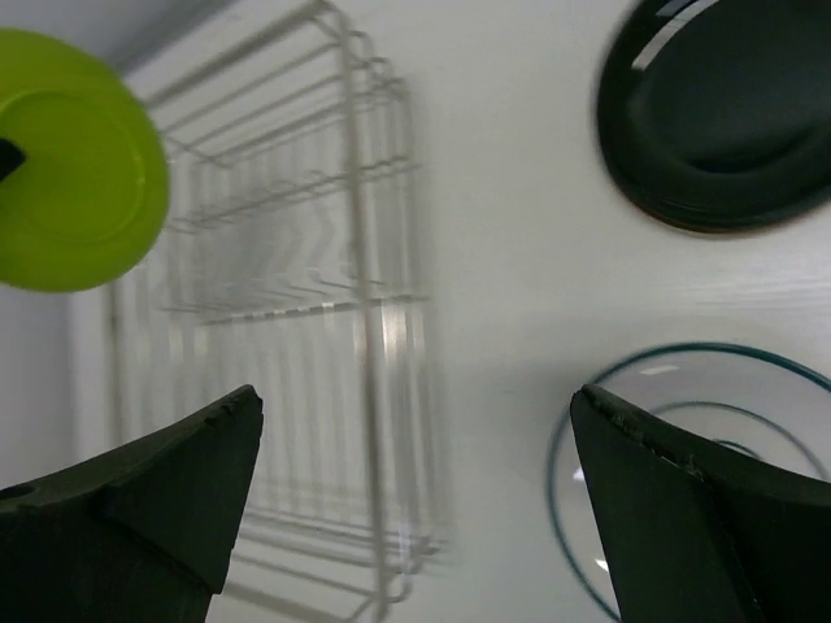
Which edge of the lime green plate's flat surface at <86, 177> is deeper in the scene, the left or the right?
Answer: right
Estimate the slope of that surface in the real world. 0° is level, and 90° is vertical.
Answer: 87°
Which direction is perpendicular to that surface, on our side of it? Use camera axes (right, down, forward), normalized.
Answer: [0.80, 0.06, -0.60]
